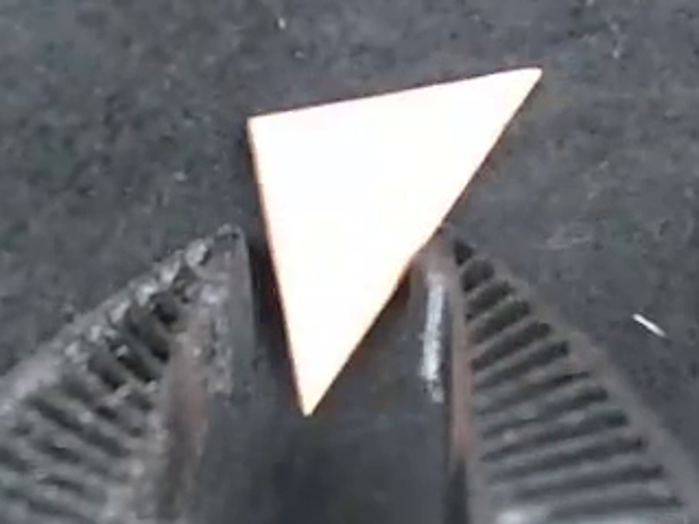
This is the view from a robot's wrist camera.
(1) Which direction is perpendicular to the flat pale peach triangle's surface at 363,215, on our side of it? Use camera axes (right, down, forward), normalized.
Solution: [0.09, 0.04, -0.99]
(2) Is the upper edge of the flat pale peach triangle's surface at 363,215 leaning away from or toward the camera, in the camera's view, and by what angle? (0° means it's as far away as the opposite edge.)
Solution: 0 degrees.
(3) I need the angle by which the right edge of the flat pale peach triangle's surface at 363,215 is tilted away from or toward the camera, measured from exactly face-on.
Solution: Away from the camera by 6 degrees.
